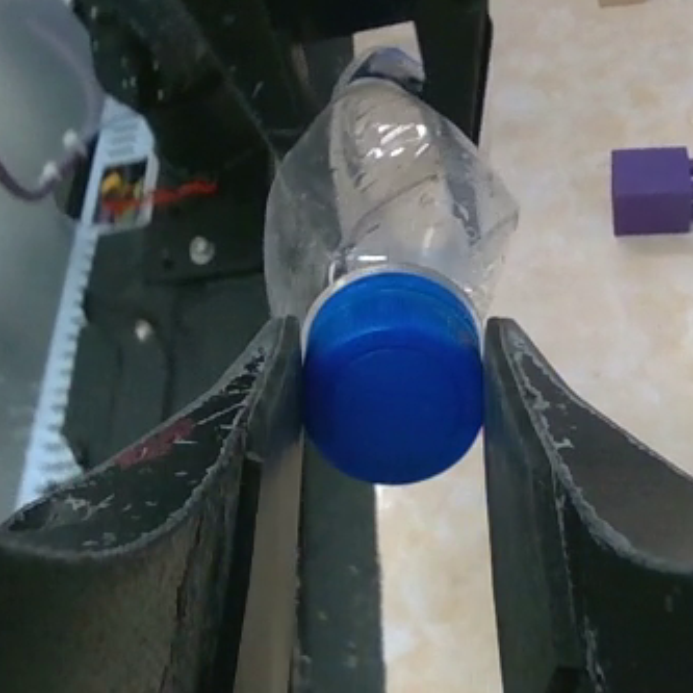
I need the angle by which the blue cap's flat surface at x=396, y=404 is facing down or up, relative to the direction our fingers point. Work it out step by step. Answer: Normal (right, down, forward): x=-0.02, y=0.42, z=-0.91
Fingers: x=0.05, y=-0.84, z=0.53
Result: 33° up
